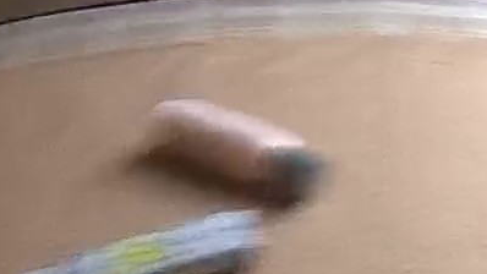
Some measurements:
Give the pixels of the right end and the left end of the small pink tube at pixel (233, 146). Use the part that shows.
(318, 178) and (149, 116)
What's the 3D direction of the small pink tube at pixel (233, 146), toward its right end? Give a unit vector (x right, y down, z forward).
(0.84, 0.34, -0.43)
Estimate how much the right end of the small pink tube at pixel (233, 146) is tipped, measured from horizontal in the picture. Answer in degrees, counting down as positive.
20
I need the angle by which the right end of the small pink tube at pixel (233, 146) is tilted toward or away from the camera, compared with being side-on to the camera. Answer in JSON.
{"direction": "toward", "degrees": 26}
